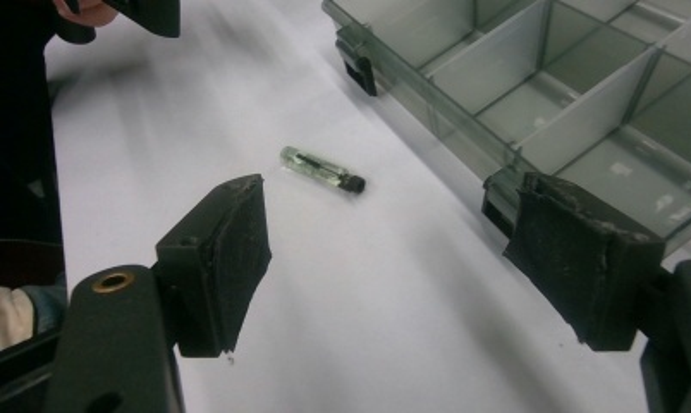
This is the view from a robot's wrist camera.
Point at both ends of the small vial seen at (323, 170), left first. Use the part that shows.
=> (280, 152) and (364, 188)
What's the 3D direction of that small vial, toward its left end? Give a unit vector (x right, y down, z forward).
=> (-0.77, -0.36, 0.53)
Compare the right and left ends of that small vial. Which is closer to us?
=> right
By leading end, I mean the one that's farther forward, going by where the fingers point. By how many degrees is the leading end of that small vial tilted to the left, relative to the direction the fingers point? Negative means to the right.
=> 54
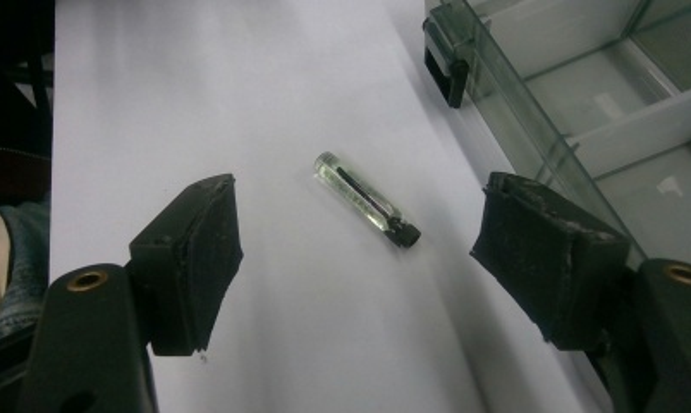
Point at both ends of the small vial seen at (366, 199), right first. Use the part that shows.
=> (414, 242) and (318, 158)
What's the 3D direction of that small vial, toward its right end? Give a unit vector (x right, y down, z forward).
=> (0.67, 0.62, -0.41)
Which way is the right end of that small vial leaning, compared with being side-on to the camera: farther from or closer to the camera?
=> closer
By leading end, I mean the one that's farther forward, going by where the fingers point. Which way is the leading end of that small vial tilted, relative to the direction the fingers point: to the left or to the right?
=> left
